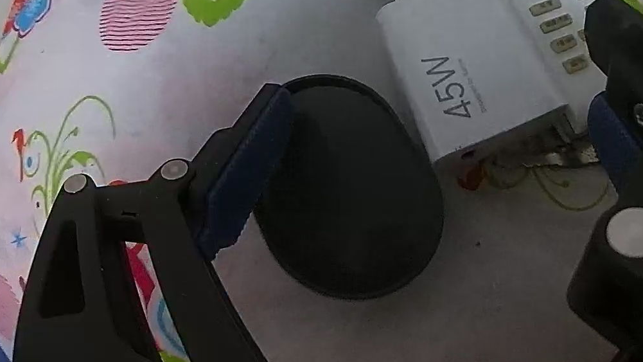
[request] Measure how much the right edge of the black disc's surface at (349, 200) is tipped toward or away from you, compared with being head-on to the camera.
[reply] 12 degrees toward
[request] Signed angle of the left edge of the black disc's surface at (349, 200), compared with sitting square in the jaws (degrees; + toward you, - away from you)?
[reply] -1
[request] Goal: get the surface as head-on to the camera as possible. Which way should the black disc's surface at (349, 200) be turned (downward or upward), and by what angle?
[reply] turn it 7 degrees down
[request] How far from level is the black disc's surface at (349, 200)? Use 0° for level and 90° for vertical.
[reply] 1 degree
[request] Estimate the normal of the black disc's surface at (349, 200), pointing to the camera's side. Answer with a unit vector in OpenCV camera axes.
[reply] [-0.26, -0.17, -0.95]
